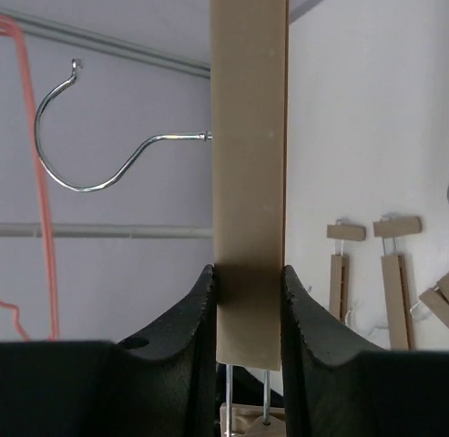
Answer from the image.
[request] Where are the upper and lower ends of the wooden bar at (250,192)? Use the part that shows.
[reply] (246,0) and (253,369)
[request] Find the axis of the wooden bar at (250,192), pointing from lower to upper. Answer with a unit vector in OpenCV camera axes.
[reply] x=-0.03, y=-0.97, z=-0.22
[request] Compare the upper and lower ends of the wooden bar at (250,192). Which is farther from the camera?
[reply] The lower end.
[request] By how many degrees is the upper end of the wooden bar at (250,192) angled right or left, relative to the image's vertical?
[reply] Left by 1 deg.
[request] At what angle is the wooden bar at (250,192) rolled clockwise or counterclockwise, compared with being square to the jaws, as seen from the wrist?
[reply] Counterclockwise by 1 deg.
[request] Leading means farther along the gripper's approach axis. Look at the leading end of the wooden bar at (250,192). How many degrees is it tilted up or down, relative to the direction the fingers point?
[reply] Up by 54 deg.
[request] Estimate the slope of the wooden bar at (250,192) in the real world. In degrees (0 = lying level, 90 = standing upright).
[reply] 9 deg.
